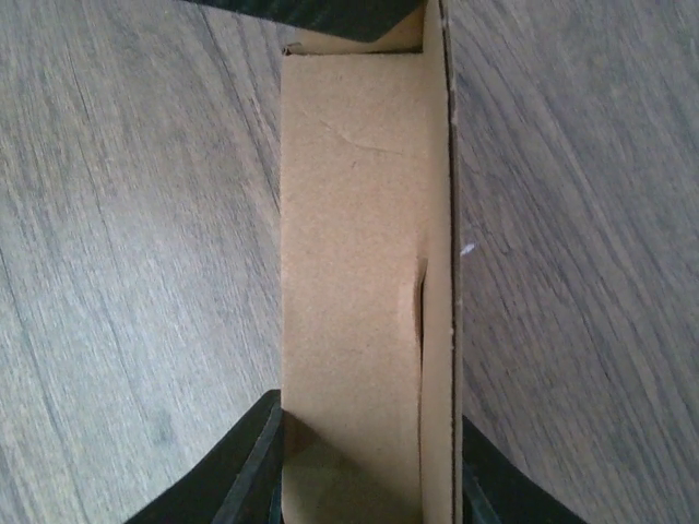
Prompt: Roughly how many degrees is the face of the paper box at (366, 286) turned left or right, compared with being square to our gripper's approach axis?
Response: Left by 3 degrees.

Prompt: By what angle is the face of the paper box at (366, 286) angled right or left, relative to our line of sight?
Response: Left by 1 degree.

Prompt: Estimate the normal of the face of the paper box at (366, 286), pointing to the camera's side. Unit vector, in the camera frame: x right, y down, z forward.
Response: (-0.05, -0.06, -1.00)

